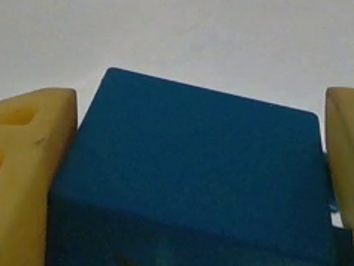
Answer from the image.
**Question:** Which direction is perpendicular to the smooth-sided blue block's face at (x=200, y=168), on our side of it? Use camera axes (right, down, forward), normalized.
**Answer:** [0.15, -0.70, -0.69]

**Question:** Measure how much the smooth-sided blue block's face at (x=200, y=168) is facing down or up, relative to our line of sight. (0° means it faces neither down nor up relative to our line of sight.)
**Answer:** 43° up

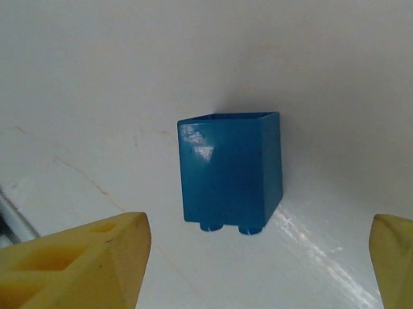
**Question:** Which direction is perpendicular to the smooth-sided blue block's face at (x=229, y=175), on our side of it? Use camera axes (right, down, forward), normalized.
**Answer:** [-0.42, 0.20, -0.89]

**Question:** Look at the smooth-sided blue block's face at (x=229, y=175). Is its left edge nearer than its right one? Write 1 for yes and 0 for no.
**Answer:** 0

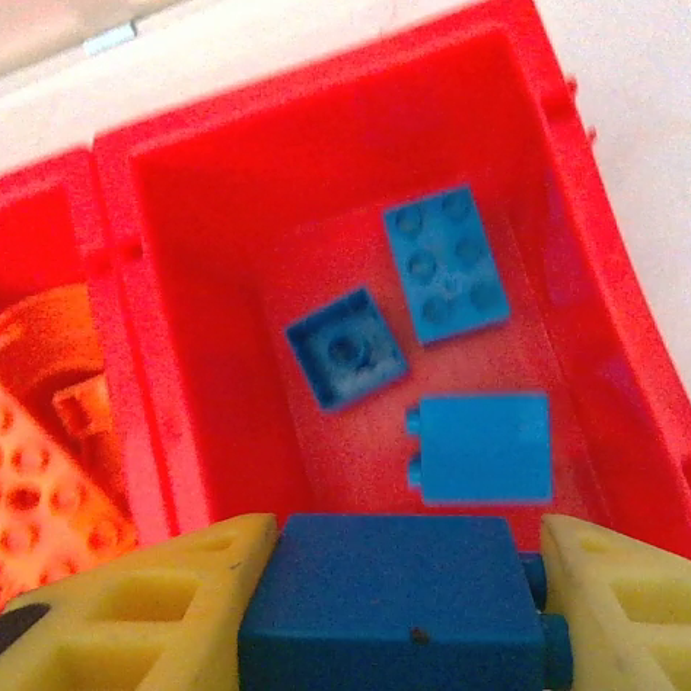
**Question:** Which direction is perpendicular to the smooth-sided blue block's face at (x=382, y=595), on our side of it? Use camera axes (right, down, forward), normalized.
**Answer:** [-0.02, -0.97, -0.23]

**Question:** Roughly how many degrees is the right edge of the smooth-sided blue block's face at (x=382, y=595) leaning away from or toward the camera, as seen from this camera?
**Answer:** 1° toward

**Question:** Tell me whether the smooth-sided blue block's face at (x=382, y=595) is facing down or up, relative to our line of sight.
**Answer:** up

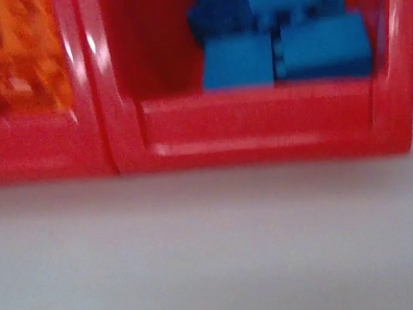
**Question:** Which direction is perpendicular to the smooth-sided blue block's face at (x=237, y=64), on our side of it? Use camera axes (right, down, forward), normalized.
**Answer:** [-0.30, -0.61, -0.73]

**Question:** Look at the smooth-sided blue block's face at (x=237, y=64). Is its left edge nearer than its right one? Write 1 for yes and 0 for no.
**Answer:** 0

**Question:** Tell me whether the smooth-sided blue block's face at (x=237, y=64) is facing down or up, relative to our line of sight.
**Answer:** up

